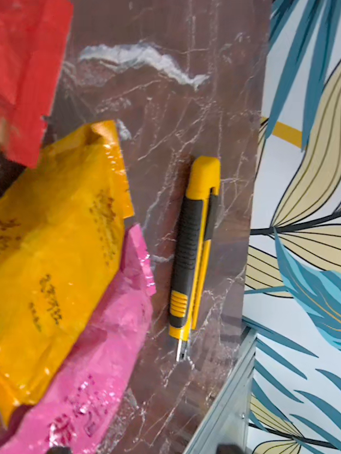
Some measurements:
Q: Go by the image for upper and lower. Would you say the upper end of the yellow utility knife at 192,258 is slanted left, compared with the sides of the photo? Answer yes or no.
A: no
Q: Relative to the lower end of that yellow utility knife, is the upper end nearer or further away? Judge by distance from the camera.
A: nearer
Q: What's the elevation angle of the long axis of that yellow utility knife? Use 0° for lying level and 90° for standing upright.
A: 1°
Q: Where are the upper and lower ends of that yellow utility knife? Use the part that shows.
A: 208,156 and 176,360
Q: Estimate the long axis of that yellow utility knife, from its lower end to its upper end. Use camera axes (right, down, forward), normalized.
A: x=0.14, y=-0.97, z=-0.20
